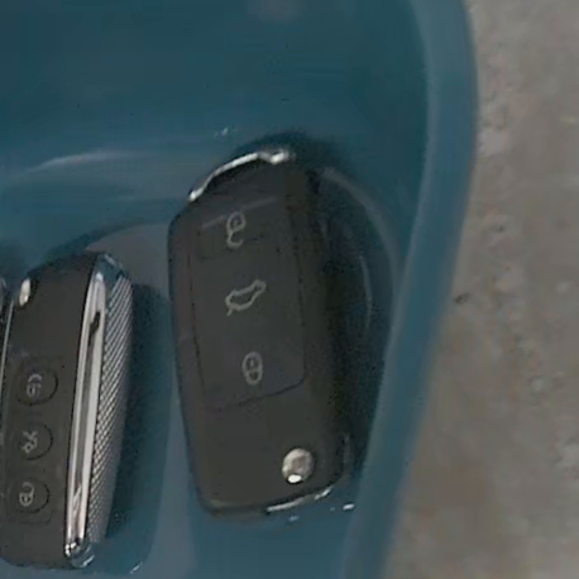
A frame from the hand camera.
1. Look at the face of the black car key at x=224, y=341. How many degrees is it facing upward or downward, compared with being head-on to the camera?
13° upward
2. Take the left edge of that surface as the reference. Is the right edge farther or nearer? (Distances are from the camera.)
Nearer
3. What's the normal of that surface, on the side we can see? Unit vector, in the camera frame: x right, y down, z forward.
x=-0.26, y=-0.26, z=-0.93
